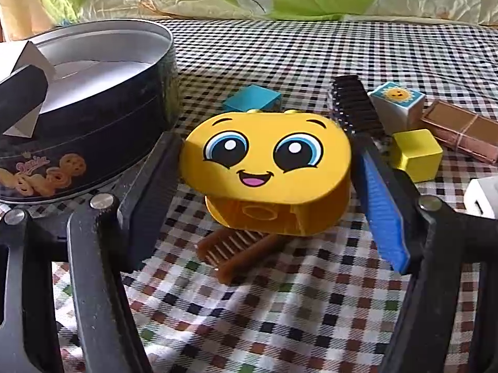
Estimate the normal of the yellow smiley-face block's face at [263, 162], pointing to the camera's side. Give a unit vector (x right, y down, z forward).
x=-0.21, y=-0.48, z=-0.85

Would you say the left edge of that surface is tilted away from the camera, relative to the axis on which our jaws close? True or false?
True.

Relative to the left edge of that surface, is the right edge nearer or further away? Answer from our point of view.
Nearer.

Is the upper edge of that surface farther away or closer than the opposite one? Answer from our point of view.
Farther away.

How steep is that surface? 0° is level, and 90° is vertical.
16 degrees.

